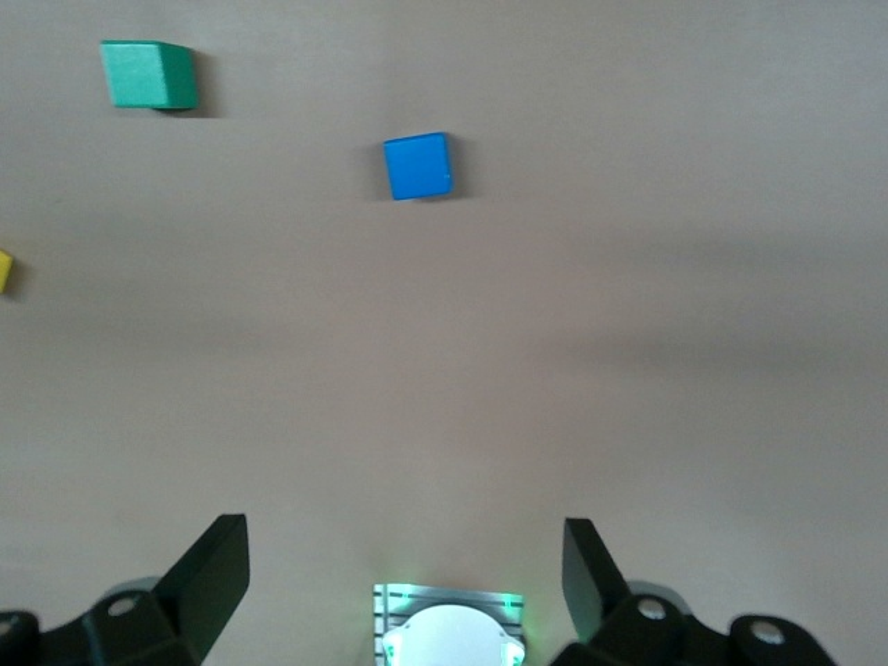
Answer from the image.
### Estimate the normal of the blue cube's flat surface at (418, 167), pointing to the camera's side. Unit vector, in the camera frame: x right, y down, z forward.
(-0.11, 0.42, -0.90)

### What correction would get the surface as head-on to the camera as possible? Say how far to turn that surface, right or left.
turn it 9 degrees right

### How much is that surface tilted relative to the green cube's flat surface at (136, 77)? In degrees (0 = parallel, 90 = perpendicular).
7 degrees

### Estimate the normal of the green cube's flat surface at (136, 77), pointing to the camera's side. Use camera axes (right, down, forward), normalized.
(-0.06, 0.33, -0.94)

